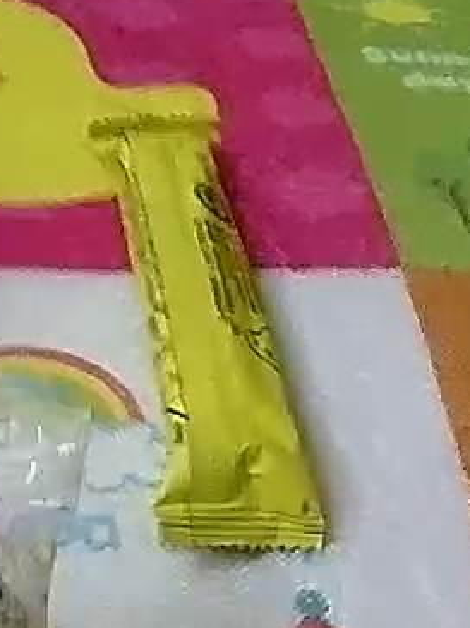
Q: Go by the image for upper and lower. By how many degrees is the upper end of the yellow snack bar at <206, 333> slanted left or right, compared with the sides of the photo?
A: Left by 12°
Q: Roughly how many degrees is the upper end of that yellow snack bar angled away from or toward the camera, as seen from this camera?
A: Away by 47°
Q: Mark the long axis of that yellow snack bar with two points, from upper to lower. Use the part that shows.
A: <155, 106> and <250, 561>
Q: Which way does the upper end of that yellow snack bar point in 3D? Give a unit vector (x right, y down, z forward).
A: x=-0.16, y=-0.68, z=0.72
